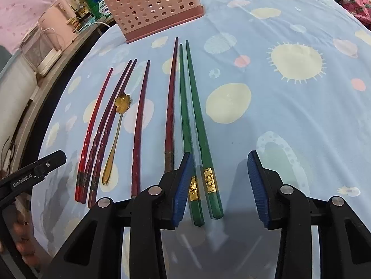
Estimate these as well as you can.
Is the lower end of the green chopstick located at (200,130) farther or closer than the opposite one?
closer
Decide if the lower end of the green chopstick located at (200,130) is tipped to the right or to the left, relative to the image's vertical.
right
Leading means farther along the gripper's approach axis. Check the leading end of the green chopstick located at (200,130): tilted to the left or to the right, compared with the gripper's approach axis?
left
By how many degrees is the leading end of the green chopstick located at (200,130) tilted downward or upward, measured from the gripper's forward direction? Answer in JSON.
{"direction": "up", "degrees": 37}
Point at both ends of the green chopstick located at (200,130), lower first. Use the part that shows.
(218,218) and (187,40)
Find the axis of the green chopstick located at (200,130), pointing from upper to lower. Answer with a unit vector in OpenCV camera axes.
x=0.10, y=0.85, z=-0.51
